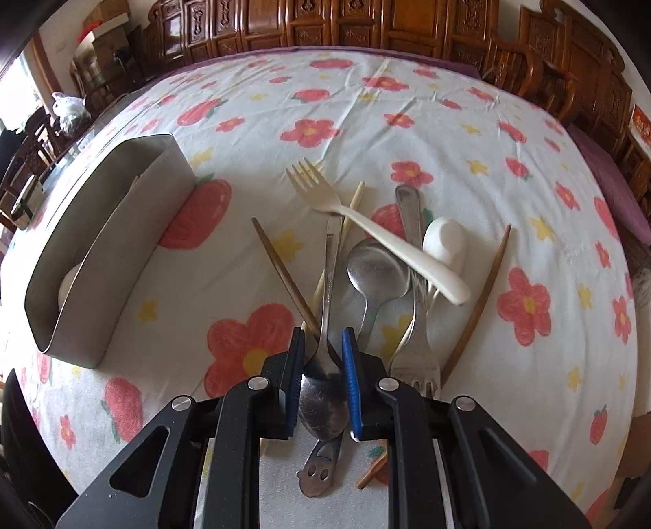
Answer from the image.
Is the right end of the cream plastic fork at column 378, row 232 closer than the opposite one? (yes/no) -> yes
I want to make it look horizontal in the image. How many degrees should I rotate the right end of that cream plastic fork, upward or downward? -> turn it up by 35°
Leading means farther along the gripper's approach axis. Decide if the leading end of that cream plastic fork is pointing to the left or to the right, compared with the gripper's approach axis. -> left
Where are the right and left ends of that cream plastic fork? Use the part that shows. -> column 468, row 300 and column 283, row 172
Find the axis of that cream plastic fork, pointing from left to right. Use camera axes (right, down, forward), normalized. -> (0.62, 0.56, -0.55)
